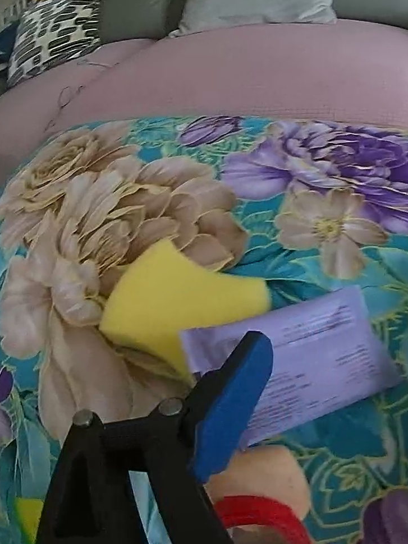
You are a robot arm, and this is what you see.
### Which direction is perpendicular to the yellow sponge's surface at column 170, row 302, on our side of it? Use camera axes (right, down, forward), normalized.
[-0.29, -0.58, -0.76]

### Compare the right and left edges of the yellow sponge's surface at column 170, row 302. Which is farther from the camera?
the left edge

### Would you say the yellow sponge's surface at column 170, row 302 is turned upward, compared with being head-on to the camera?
yes

